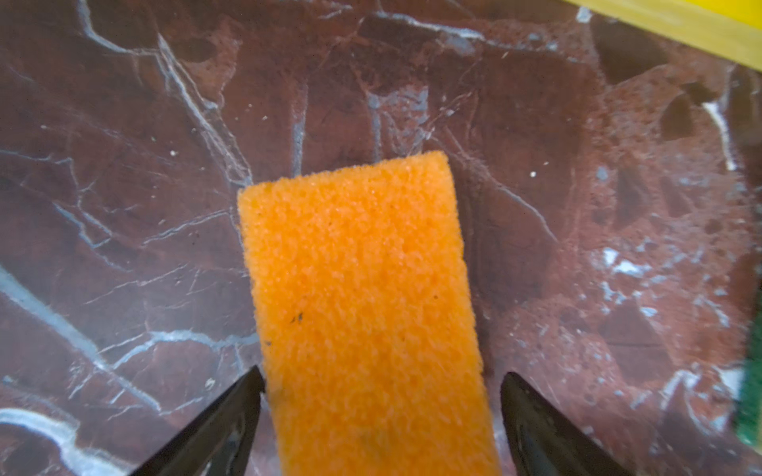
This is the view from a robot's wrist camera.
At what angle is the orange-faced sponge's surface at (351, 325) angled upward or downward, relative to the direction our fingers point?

28° up

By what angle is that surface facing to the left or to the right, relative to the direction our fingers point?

1° left

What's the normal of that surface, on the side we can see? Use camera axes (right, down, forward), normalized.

(0.01, -0.02, -1.00)

